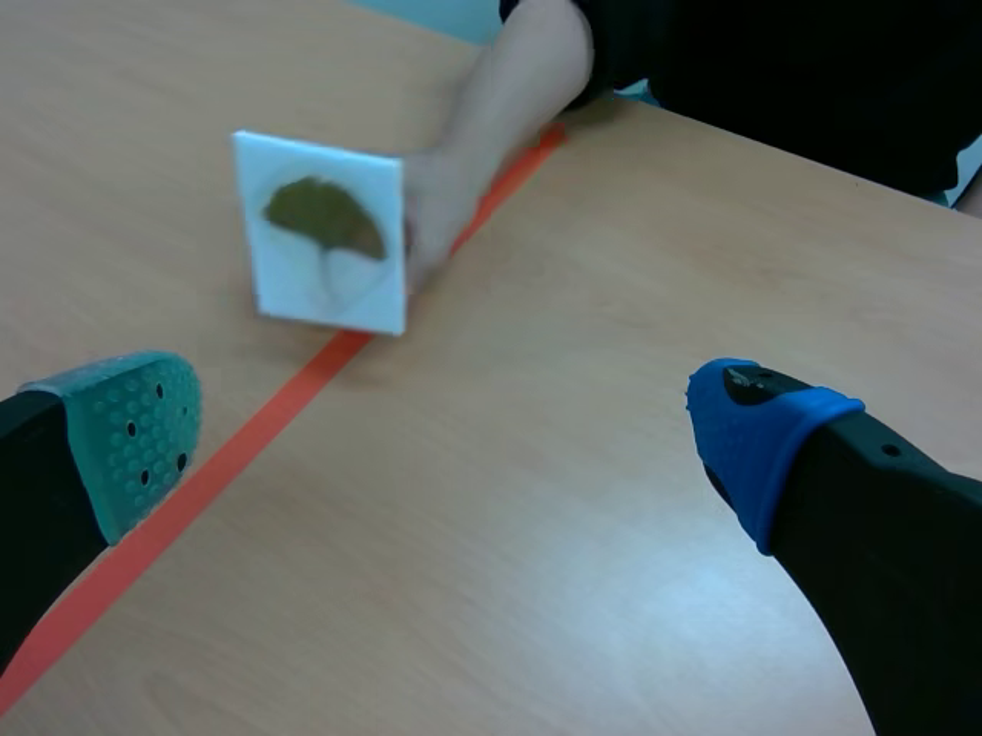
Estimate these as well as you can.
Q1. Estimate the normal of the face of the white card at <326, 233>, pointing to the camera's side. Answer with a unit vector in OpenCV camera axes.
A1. x=-0.09, y=0.58, z=-0.81

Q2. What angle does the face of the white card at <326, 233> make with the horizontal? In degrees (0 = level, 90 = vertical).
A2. 73°

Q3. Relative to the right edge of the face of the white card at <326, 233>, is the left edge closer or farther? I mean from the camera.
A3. Farther

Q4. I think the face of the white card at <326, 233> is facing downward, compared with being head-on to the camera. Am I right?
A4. Yes

